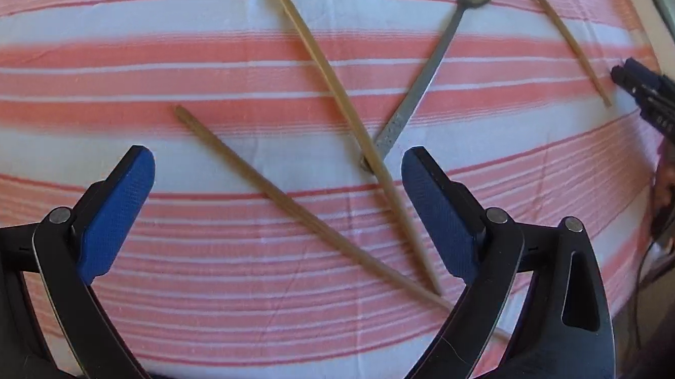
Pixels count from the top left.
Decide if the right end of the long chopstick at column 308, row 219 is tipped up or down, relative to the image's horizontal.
down
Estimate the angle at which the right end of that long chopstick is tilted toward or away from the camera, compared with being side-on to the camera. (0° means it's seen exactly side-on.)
10° away from the camera
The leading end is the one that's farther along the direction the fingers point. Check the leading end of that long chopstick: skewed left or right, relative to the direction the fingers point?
left
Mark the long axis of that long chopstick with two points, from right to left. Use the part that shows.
column 451, row 310 and column 175, row 107
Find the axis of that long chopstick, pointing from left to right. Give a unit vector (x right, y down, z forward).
x=0.79, y=0.60, z=0.14
